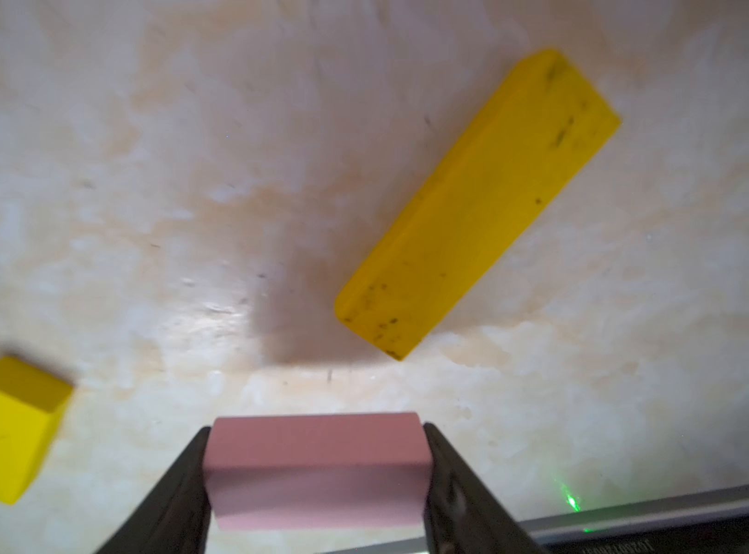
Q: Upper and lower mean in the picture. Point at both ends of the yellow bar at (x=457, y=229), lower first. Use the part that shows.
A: (x=363, y=342) and (x=589, y=69)
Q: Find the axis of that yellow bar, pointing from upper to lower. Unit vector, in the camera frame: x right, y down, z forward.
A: (-0.62, 0.76, 0.17)
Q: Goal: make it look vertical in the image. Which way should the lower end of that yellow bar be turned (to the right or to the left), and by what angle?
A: turn it to the right by 40 degrees
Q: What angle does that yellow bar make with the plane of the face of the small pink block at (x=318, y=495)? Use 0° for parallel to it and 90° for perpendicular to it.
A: 1 degree
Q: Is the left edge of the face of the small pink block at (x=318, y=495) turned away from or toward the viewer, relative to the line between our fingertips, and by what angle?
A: toward the viewer by 1 degree
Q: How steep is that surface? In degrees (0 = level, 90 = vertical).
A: 1 degree
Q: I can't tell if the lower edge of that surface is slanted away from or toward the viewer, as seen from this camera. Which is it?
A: away from the viewer
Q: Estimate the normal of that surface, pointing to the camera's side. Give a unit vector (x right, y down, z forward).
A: (0.22, 0.35, -0.91)
